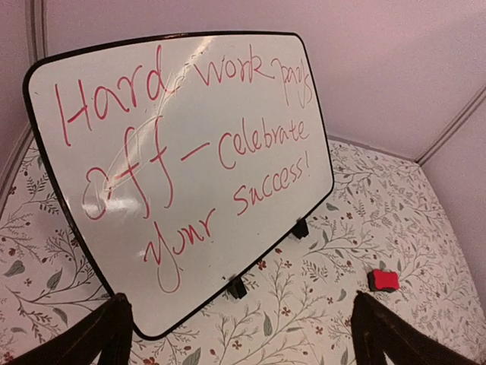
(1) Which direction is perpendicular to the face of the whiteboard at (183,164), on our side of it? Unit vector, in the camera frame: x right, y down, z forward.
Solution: (0.68, 0.05, -0.73)
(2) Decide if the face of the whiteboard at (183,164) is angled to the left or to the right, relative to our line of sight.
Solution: right
